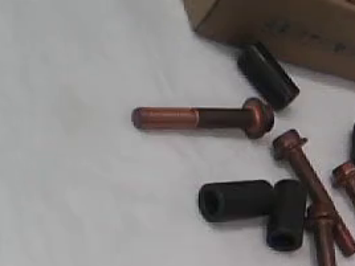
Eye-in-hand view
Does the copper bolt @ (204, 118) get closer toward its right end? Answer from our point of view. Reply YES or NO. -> NO
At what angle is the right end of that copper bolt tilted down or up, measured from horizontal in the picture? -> 0 deg
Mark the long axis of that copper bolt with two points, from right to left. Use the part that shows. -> (273, 118) and (131, 118)
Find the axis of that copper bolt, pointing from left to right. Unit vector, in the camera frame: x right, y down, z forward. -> (0.84, -0.05, 0.55)
